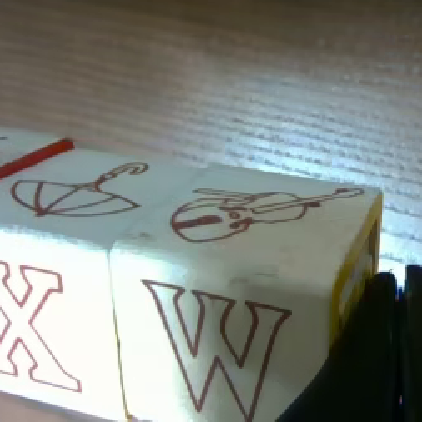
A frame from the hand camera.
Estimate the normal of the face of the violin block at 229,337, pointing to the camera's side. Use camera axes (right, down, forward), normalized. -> (-0.44, 0.43, -0.79)
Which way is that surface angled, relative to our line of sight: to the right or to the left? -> Left.
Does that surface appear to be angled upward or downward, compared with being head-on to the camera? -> Down.
